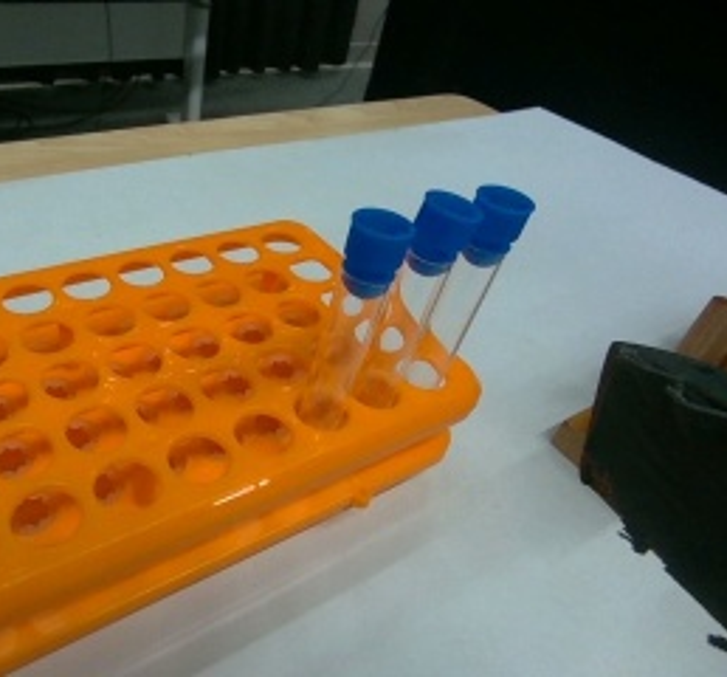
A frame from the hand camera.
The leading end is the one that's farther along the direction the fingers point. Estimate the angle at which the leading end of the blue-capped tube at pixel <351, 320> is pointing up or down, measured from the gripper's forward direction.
64° down.
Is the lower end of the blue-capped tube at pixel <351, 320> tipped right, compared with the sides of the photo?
No.
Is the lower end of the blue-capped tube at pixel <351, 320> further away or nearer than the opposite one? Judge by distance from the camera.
Further away.
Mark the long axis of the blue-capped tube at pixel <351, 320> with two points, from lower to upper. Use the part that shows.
<316, 427> and <386, 211>
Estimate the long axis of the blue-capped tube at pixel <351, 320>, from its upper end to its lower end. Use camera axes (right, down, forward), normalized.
x=-0.25, y=0.72, z=0.65
